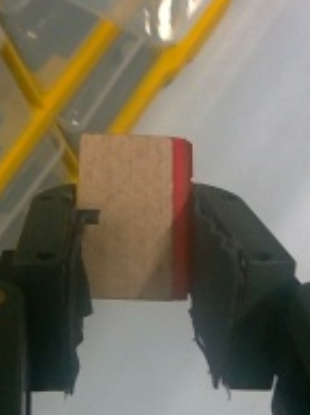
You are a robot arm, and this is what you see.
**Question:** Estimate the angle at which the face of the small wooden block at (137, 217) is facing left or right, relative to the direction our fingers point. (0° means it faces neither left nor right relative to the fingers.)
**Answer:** 1 deg right

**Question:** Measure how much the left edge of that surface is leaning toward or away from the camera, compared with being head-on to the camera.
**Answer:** 7 deg toward

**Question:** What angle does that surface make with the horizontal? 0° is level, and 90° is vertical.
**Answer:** 22 deg

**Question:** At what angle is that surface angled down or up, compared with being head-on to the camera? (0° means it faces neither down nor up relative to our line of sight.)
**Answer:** 3 deg down

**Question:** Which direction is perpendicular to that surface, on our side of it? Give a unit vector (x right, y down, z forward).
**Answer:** x=0.16, y=0.03, z=-0.99

